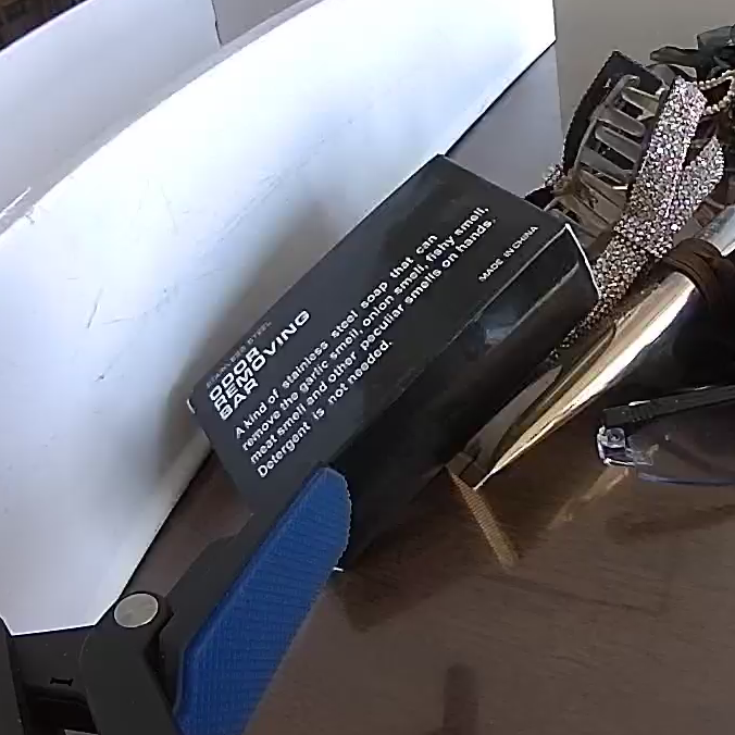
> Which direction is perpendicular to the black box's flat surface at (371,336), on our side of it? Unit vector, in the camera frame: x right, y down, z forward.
x=-0.49, y=-0.49, z=-0.72
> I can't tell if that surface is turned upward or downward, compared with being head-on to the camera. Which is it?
Up.
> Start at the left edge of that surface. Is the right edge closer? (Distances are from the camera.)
Yes.
